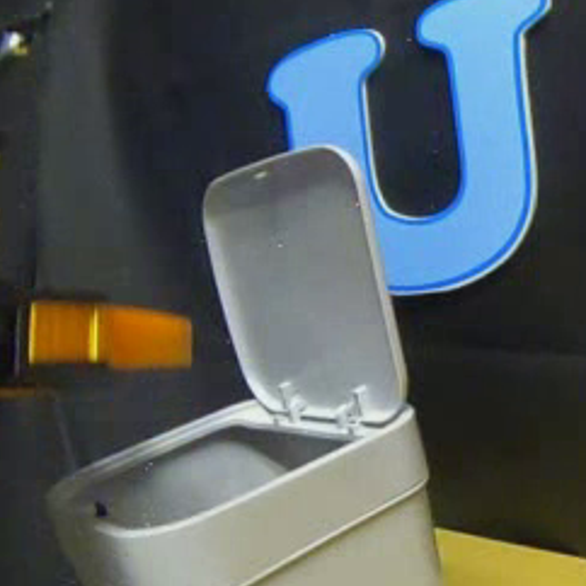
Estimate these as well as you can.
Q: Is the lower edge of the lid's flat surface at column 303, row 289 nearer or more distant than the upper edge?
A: More distant
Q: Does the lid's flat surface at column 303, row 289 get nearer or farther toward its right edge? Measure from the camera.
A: Nearer
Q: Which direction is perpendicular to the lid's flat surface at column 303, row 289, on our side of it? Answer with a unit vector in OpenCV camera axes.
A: [-0.79, 0.28, -0.54]
